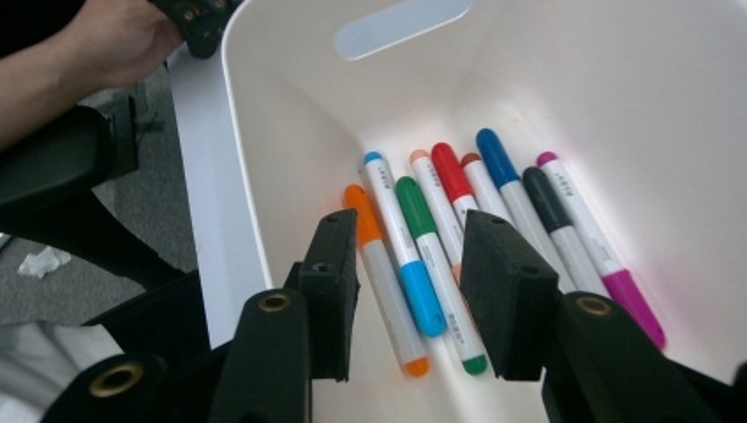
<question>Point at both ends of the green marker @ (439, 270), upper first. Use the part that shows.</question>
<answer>(402, 177) and (479, 373)</answer>
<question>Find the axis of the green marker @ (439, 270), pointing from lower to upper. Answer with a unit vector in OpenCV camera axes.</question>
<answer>x=-0.30, y=-0.88, z=0.38</answer>
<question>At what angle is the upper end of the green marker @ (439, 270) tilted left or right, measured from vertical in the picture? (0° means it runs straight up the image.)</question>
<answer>21 degrees left</answer>
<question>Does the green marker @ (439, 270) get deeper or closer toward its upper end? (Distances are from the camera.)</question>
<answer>deeper</answer>
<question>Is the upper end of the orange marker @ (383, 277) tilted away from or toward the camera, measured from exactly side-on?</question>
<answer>away from the camera</answer>
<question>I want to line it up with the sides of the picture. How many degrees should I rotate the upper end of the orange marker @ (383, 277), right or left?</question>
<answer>turn it 18 degrees right</answer>
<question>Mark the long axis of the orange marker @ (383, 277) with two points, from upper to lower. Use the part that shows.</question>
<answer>(353, 184) and (415, 377)</answer>
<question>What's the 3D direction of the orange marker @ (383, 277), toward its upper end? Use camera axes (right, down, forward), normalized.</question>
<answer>x=-0.30, y=-0.88, z=0.37</answer>
